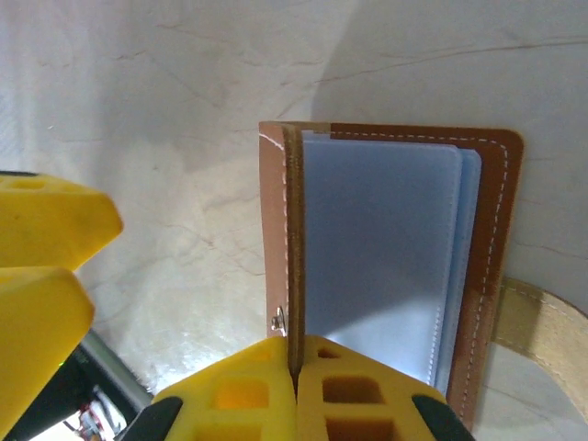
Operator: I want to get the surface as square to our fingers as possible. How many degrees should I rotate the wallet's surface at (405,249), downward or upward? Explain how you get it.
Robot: Normal (right, down, forward): (-0.42, 0.27, -0.87)
Fingers: (-0.01, -0.44, 0.90)
Result: turn it downward by 9°
